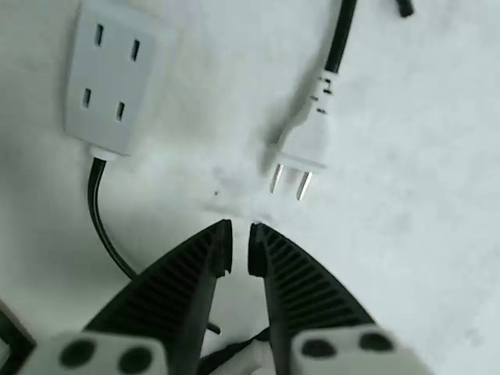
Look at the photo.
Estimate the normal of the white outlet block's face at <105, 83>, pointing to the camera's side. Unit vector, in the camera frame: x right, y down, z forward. (-0.03, 0.47, -0.88)
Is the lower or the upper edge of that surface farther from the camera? Lower
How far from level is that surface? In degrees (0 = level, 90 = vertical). 1 deg
